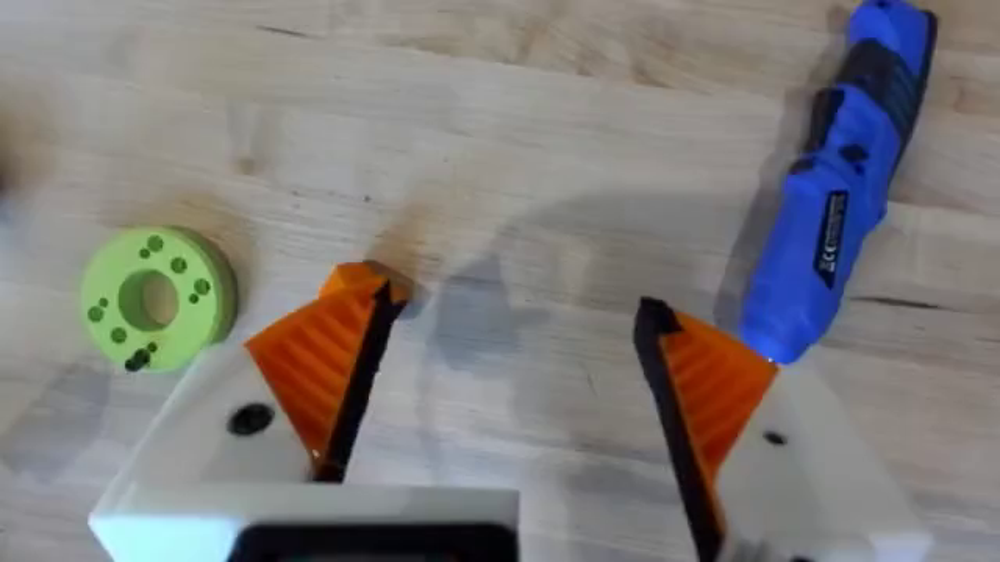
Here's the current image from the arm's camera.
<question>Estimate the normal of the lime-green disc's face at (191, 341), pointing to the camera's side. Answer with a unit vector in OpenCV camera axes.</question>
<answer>[-0.05, 0.06, -1.00]</answer>
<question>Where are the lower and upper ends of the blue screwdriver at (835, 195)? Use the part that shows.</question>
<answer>(773, 360) and (908, 1)</answer>
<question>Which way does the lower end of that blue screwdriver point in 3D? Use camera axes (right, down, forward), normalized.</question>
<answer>[-0.35, 0.94, 0.03]</answer>
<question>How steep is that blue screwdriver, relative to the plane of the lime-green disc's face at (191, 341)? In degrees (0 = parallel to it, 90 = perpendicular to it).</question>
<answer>2 deg.</answer>
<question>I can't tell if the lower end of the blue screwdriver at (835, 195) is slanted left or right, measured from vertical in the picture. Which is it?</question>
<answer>Left.</answer>
